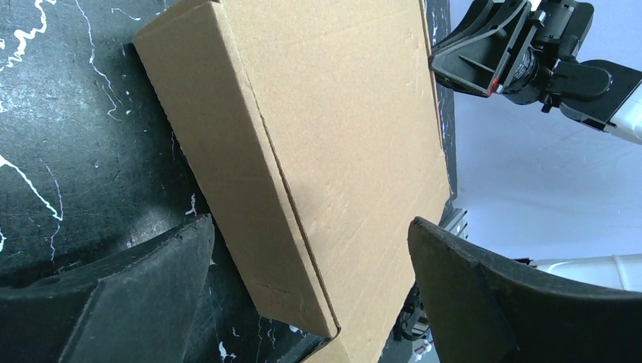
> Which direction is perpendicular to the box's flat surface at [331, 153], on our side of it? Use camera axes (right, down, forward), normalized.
(0.82, -0.02, -0.58)
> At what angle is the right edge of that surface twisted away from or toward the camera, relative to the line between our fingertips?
away from the camera by 53 degrees
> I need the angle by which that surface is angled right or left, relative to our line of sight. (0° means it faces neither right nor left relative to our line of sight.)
right by 57 degrees
